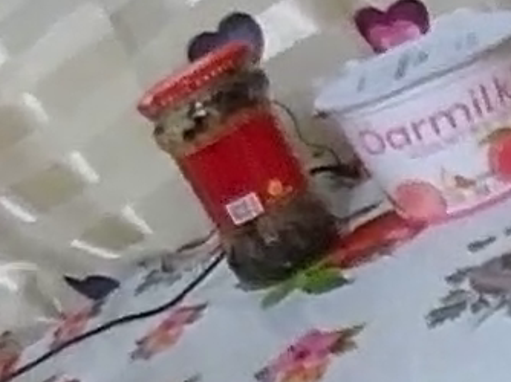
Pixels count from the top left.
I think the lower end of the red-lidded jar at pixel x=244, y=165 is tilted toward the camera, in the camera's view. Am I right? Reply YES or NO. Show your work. Ends: lower x=297, y=271; upper x=194, y=59
Axis, upper to lower (right, down, forward): x=0.45, y=0.86, z=0.24
Result: NO
